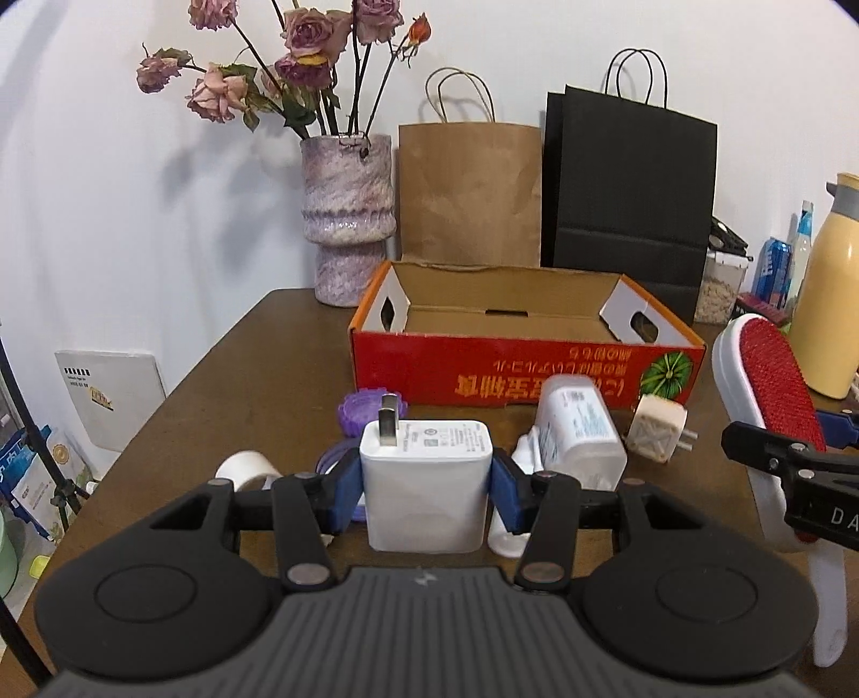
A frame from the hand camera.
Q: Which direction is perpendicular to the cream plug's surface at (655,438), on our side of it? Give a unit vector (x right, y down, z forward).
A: x=-0.61, y=0.36, z=-0.71
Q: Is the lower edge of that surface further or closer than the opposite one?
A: Further
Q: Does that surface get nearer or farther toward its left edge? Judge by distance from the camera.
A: Farther
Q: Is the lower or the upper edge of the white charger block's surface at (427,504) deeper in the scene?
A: Lower
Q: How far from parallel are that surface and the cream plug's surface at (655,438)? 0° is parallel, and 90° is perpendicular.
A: 38 deg
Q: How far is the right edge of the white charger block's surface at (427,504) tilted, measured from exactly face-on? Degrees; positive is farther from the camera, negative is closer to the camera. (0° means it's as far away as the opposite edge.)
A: -1
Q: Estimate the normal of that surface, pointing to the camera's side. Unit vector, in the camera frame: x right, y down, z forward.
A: x=-0.01, y=0.27, z=-0.96
